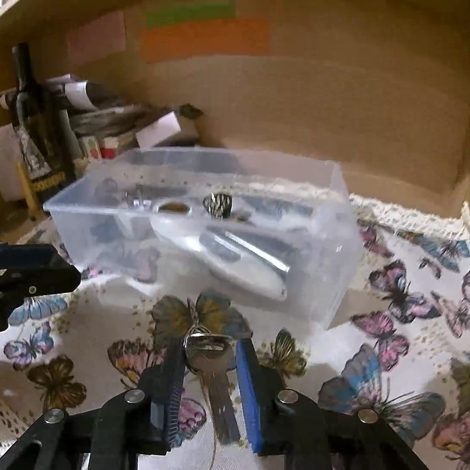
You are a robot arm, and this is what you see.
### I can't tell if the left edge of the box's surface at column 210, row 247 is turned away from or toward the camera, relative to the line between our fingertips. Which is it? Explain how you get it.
Normal (right, down, forward): x=-0.27, y=0.57, z=-0.77
Line between the fingertips: x=0.99, y=0.01, z=0.10
Result: Away

